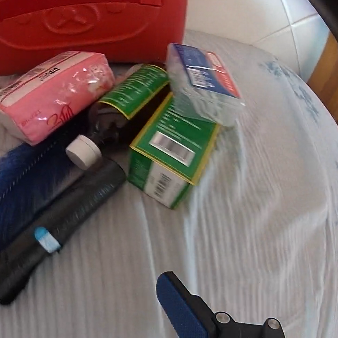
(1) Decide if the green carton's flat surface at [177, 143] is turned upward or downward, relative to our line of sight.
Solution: Up.
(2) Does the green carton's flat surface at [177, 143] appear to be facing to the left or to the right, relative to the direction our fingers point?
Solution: Left.
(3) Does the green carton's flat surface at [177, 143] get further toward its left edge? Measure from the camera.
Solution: No.
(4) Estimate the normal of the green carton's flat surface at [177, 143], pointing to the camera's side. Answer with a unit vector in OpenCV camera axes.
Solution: (0.26, -0.47, -0.84)
